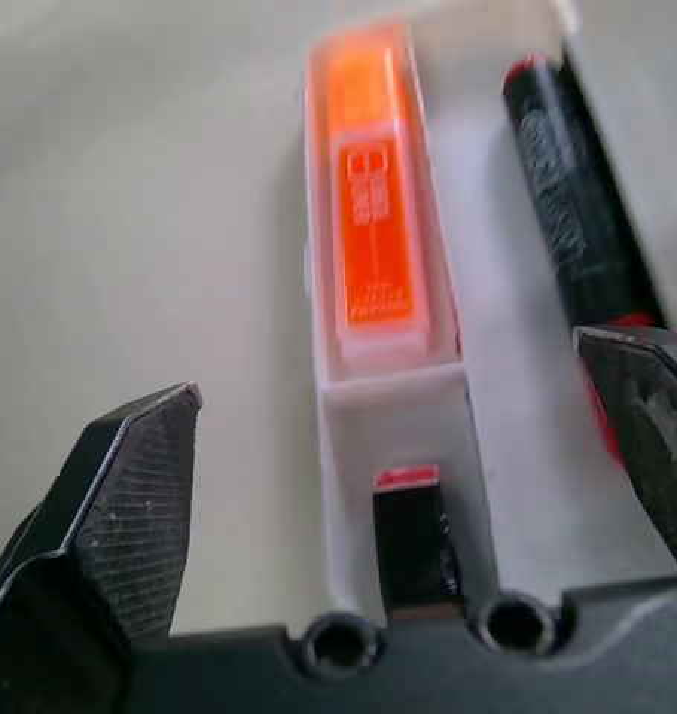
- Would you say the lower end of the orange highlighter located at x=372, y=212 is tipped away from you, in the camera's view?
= no
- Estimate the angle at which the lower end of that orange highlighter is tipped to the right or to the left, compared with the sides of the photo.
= 5 deg right
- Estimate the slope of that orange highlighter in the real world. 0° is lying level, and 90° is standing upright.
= 3 deg
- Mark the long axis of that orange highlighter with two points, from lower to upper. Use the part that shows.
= x=385, y=366 and x=357, y=39
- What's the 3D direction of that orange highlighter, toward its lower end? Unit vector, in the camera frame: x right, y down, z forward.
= [0.05, 0.93, -0.37]
